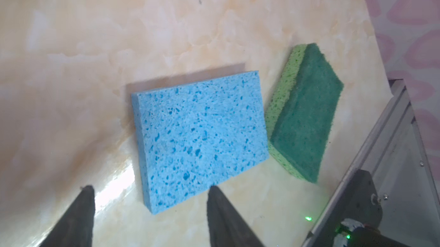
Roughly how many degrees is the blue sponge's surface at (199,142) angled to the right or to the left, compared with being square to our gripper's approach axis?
28° right.
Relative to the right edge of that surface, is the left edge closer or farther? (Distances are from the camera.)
Closer.
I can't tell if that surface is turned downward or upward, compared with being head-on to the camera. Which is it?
Down.
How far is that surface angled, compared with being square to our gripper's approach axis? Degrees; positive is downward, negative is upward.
-31
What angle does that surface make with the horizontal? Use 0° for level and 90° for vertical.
0°.
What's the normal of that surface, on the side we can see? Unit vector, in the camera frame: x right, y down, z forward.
(0.69, 0.09, -0.72)
